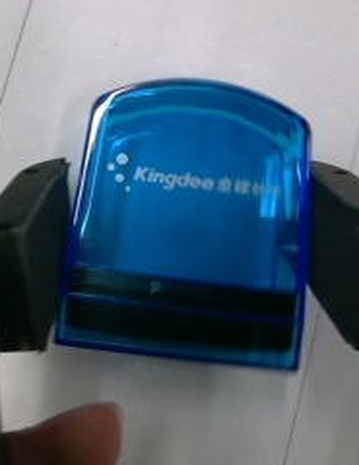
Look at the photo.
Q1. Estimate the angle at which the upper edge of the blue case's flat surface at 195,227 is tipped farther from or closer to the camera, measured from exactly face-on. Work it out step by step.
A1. Normal (right, down, forward): (0.08, -0.11, -0.99)
Result: 7 deg farther from the camera

